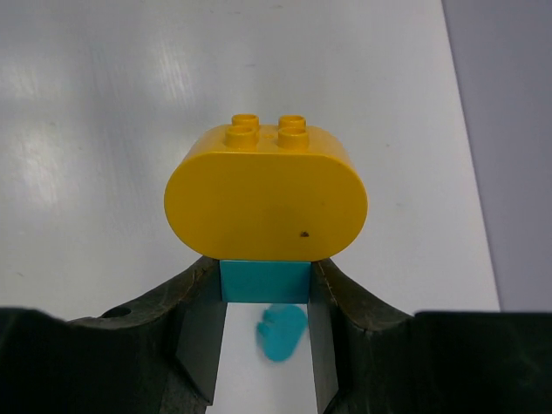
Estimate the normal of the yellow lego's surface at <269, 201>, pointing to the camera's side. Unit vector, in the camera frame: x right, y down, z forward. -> [0.00, 0.54, -0.84]
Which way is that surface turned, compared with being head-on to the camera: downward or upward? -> downward
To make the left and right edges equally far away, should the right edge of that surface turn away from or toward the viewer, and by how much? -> turn it away from the viewer by 1°
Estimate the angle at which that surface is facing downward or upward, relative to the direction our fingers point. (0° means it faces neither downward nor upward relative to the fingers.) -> upward by 18°
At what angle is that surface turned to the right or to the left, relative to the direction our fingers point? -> to the right by 1°
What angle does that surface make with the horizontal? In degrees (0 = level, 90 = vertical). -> 39°
